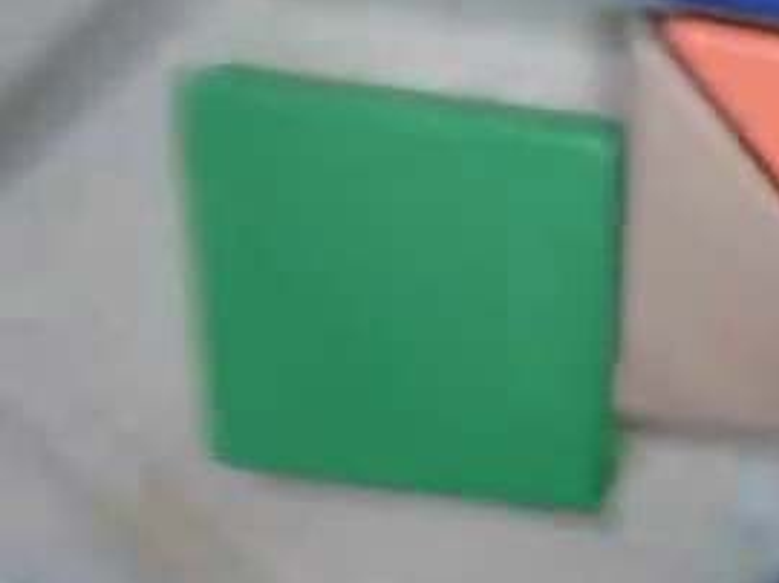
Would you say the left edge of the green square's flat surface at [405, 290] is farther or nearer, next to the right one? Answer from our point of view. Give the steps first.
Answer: Normal (right, down, forward): x=-0.36, y=0.37, z=-0.86
Result: Farther.
